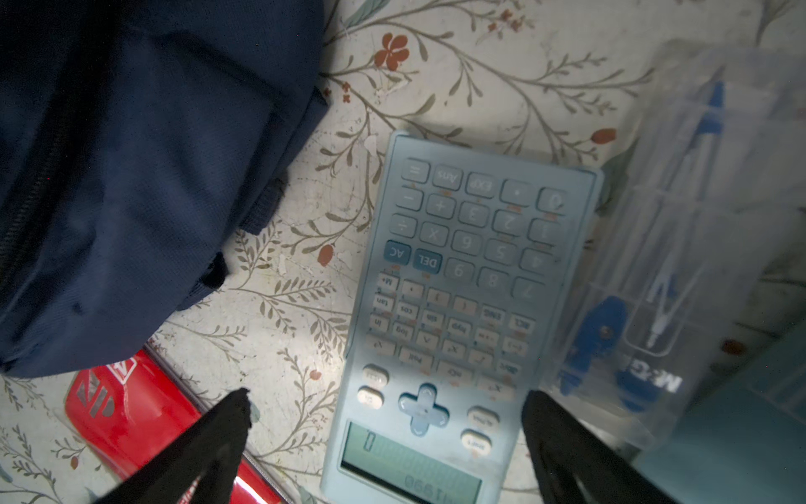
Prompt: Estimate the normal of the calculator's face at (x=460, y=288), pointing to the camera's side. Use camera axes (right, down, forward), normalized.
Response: [-0.20, 0.10, -0.97]

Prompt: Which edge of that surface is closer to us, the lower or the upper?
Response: Upper

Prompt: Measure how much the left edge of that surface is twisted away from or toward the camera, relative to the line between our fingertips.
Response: 14 deg away

